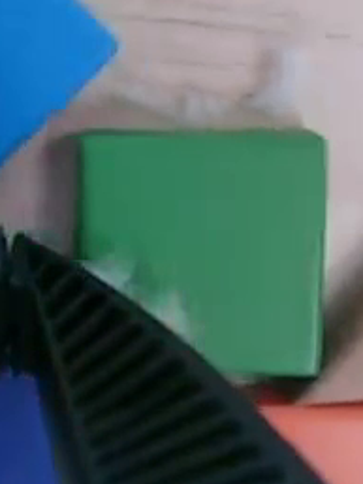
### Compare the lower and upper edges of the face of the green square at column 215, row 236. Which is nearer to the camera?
The upper edge

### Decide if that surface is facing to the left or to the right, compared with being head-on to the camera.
To the right

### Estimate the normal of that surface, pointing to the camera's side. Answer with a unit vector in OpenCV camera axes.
(0.10, 0.24, -0.96)

